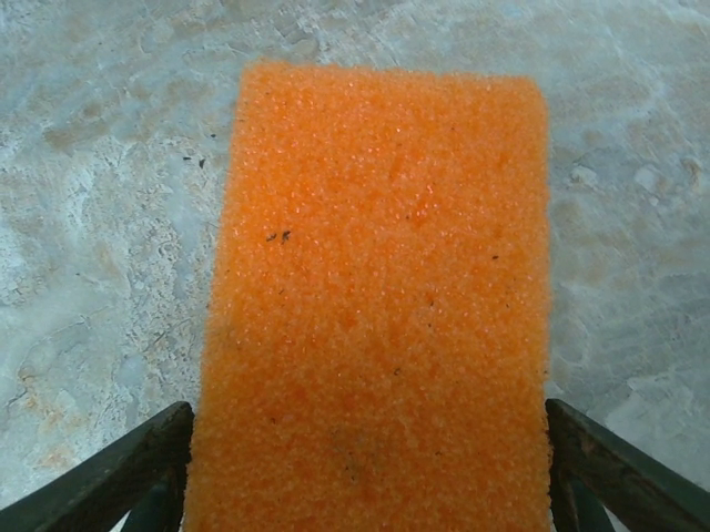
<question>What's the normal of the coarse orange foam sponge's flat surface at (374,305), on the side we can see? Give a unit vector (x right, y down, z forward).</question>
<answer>[-0.02, -0.20, -0.98]</answer>
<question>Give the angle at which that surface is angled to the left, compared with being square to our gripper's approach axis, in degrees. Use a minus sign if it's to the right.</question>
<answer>-1</answer>
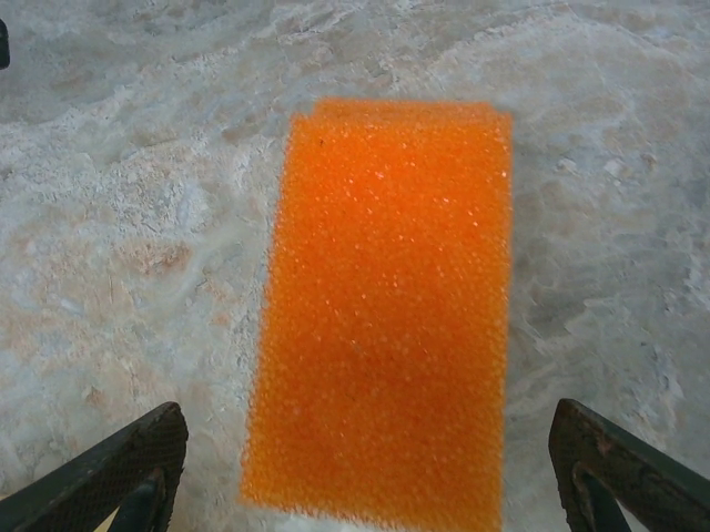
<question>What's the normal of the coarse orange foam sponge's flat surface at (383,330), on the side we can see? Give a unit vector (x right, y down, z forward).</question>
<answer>[-0.18, -0.24, -0.95]</answer>
